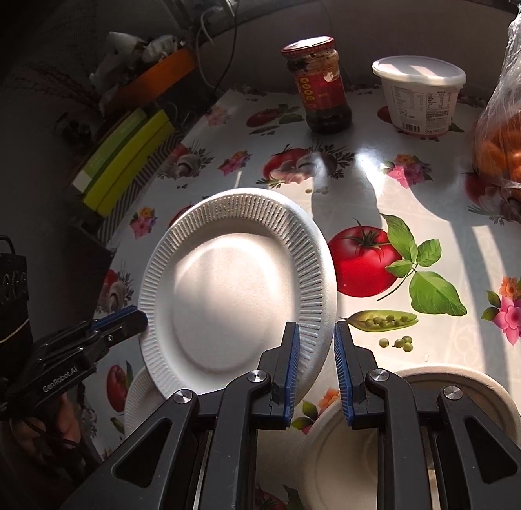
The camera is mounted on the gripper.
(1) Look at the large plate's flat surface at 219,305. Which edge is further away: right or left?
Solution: Left
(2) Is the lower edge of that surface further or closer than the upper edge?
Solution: Closer
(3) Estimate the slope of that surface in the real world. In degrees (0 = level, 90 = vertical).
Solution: 7°
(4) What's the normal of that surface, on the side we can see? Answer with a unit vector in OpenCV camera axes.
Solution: (-0.47, -0.37, -0.80)
